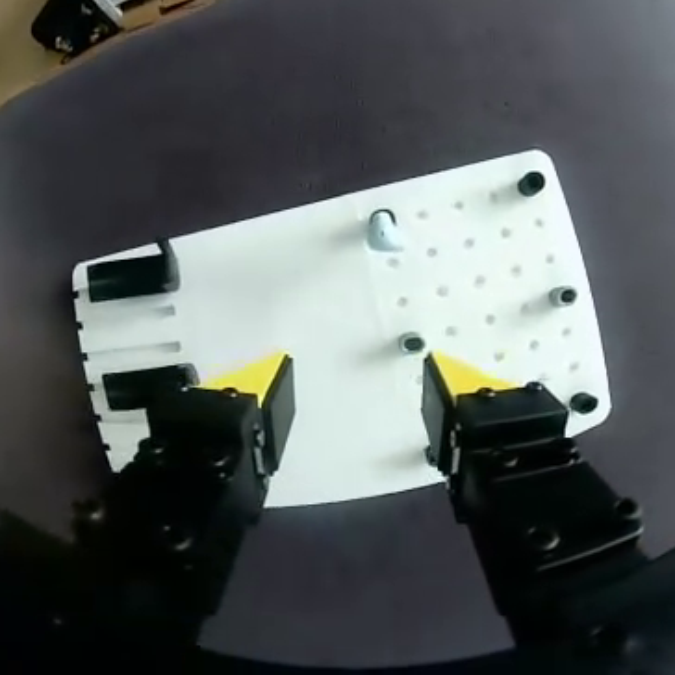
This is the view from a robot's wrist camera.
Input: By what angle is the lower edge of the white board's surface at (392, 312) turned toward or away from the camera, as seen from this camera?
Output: Away by 1 degree.
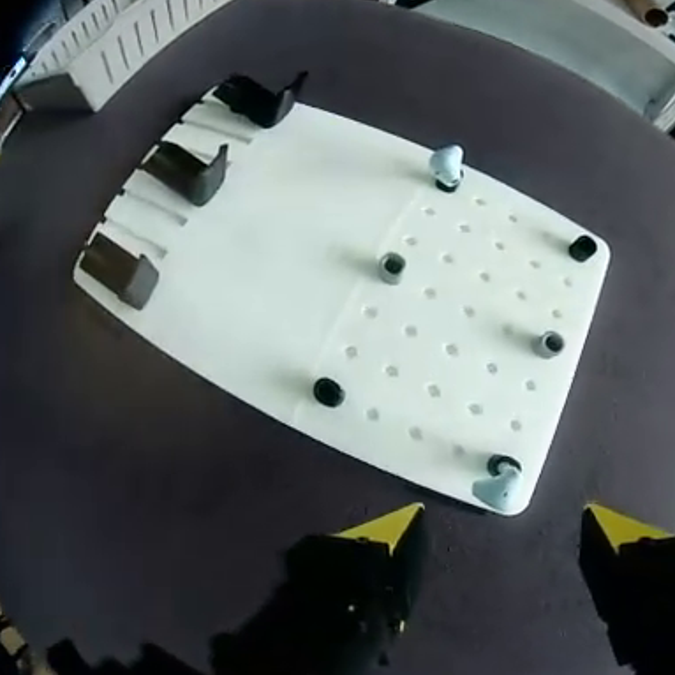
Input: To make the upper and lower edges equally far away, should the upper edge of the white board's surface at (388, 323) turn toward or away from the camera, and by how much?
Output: Turn it toward the camera by 17 degrees.
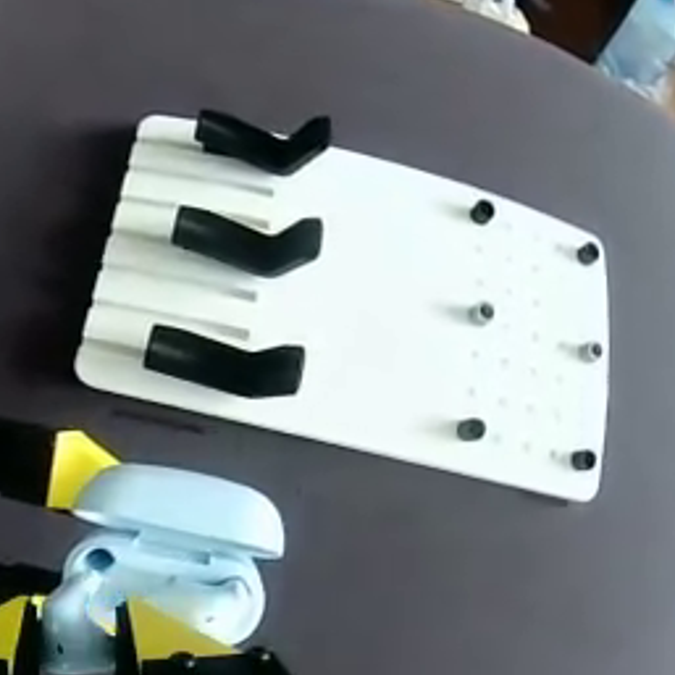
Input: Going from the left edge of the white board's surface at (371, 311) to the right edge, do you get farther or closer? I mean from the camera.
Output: Farther.
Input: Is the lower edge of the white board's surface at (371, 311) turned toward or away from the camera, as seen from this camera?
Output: Toward.
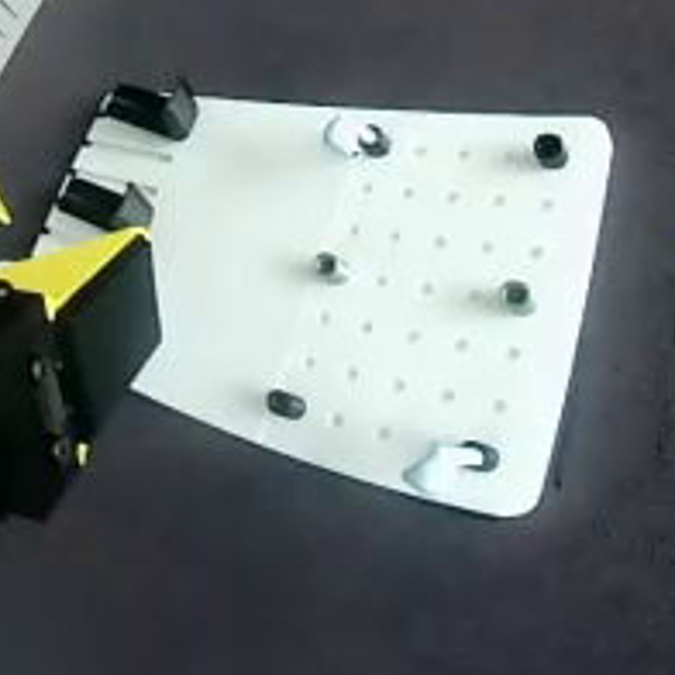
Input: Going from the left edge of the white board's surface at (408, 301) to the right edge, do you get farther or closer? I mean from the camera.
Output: Closer.
